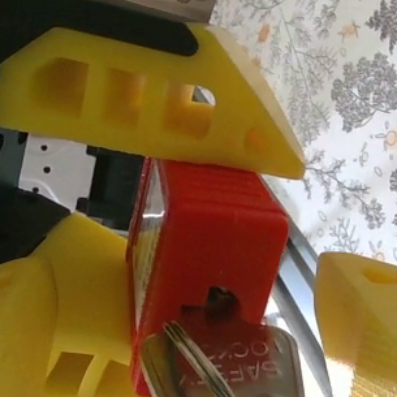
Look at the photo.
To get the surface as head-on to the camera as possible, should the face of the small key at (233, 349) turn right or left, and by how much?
Turn it right by 5 deg
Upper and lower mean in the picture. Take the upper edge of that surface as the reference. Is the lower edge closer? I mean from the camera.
Yes
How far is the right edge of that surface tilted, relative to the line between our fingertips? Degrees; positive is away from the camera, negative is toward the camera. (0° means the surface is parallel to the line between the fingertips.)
-5
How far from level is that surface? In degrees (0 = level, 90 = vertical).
69 deg
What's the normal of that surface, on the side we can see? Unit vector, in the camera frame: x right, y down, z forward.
(-0.09, -0.89, -0.45)
